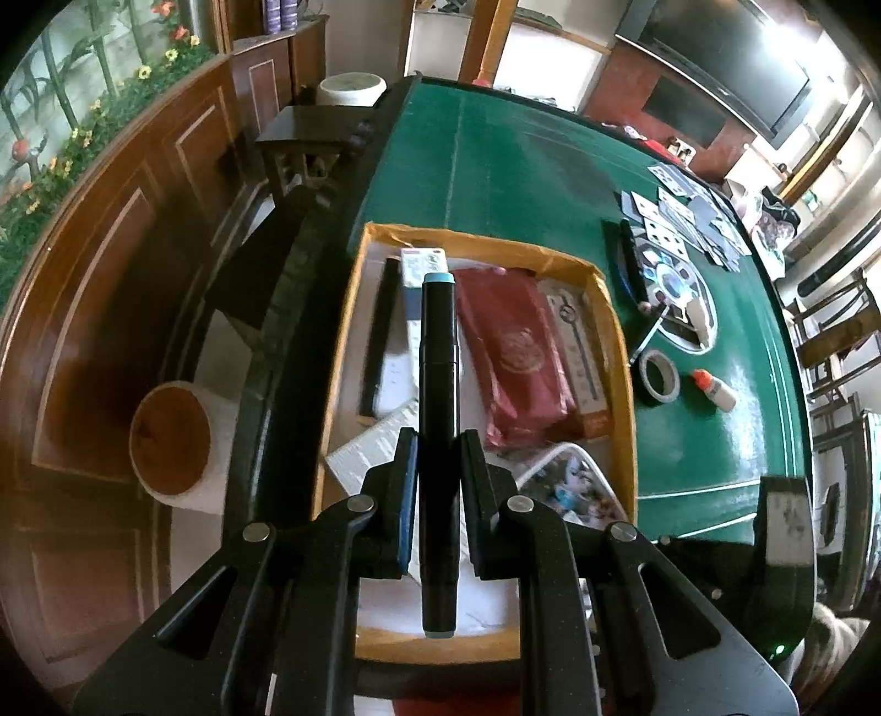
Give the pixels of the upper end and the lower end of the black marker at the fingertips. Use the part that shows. (437, 273) and (441, 636)
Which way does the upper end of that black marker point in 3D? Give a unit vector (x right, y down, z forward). (-0.01, -0.96, 0.26)
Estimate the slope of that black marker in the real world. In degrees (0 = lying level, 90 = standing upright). 7 degrees
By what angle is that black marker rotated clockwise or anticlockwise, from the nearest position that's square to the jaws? 1 degree anticlockwise
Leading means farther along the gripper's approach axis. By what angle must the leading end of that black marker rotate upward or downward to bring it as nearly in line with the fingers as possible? turn it 60 degrees down
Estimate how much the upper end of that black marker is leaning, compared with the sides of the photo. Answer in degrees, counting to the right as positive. -1
